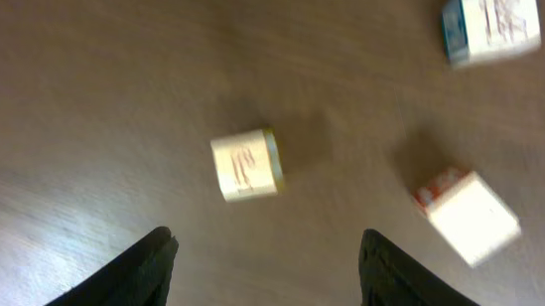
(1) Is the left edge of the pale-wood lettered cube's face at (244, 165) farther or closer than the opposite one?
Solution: farther
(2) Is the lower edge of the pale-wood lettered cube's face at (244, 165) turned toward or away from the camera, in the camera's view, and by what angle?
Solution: 8° away from the camera
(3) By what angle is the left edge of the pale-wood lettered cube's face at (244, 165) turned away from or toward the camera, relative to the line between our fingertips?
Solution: 11° away from the camera
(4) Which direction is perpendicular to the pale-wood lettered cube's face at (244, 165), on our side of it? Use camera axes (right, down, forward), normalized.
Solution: [-0.18, 0.09, -0.98]
